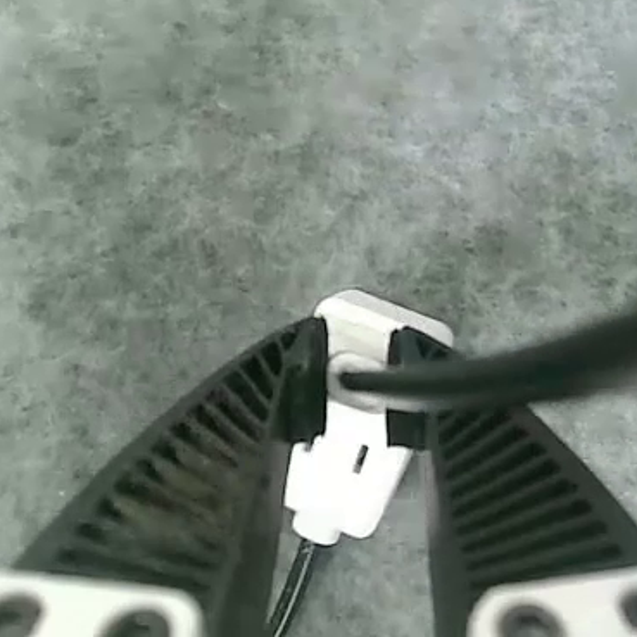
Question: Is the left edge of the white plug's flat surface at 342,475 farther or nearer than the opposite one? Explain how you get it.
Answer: Normal (right, down, forward): x=-0.28, y=0.21, z=-0.94
Result: Farther.

